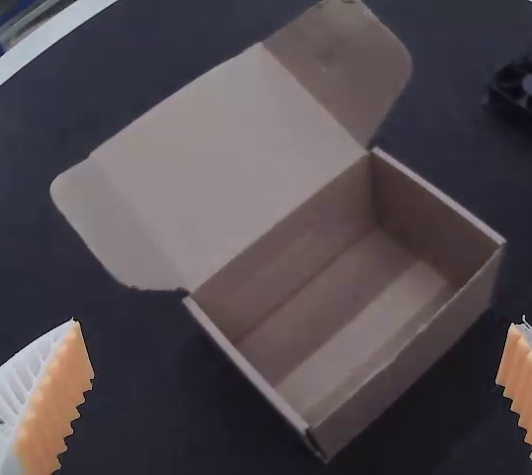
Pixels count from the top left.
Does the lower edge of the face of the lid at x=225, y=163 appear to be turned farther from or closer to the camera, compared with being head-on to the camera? closer
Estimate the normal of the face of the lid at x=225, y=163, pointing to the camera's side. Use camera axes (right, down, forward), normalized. (0.09, -0.27, -0.96)
